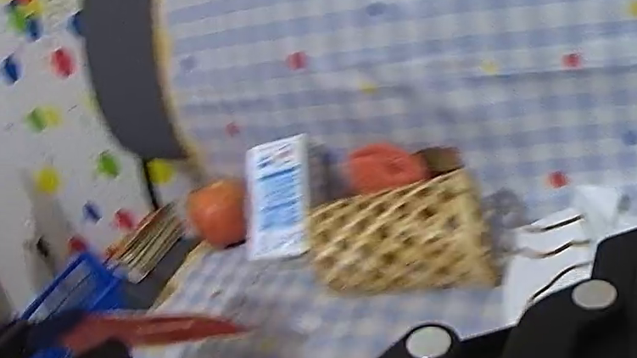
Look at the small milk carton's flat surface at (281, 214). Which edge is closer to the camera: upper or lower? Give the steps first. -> Normal (right, down, forward): x=-0.57, y=-0.31, z=-0.76
Result: Lower
